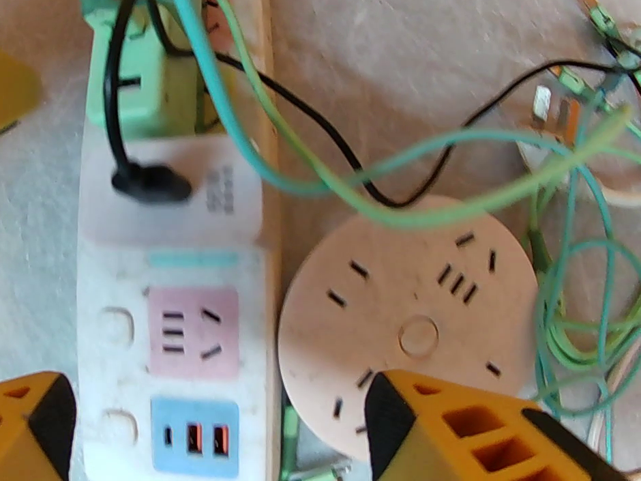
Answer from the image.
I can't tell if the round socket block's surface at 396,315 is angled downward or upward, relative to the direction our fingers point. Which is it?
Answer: upward
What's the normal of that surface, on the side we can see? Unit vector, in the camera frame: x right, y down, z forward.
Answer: x=0.00, y=-0.08, z=-1.00
